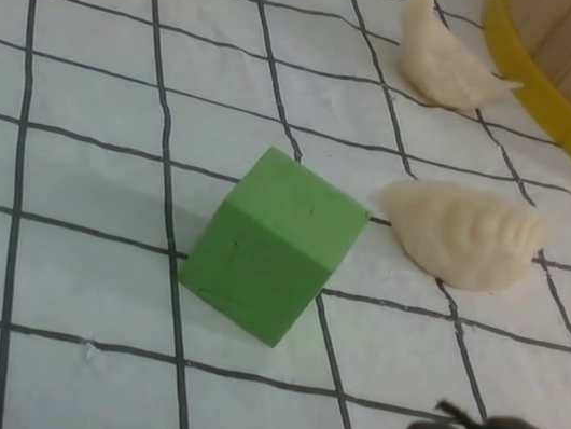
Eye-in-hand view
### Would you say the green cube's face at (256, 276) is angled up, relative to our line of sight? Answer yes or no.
No.

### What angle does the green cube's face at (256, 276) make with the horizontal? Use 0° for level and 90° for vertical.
89°.

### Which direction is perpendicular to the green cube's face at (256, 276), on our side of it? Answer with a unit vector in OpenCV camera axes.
(-0.34, 0.47, -0.81)

